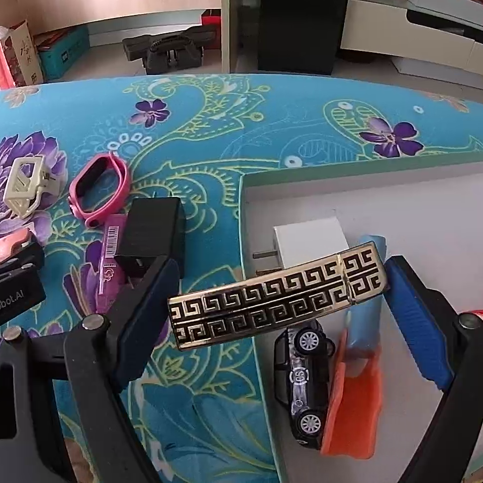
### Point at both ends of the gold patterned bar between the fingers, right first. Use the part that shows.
<382, 264> and <172, 328>

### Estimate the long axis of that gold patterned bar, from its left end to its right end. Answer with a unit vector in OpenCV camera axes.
[0.96, -0.27, 0.02]

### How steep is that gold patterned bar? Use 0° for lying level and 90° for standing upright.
4 degrees

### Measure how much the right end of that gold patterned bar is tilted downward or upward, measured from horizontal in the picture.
17 degrees up

